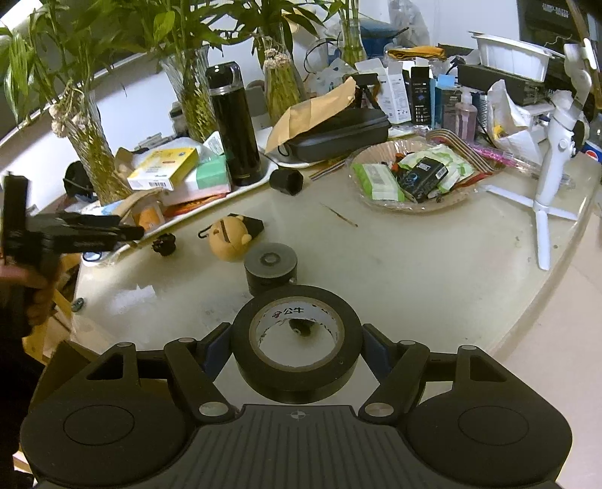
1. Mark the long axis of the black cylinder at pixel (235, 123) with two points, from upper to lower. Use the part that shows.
(221, 63) and (249, 184)
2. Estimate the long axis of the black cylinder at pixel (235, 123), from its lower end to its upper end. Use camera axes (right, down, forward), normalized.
(-0.12, -0.75, -0.65)
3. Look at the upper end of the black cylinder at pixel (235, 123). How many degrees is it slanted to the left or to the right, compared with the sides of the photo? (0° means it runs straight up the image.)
13° to the left.
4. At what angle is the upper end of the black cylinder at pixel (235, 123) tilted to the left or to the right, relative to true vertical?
2° to the right.
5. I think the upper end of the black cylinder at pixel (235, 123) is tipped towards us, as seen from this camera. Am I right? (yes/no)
Yes.
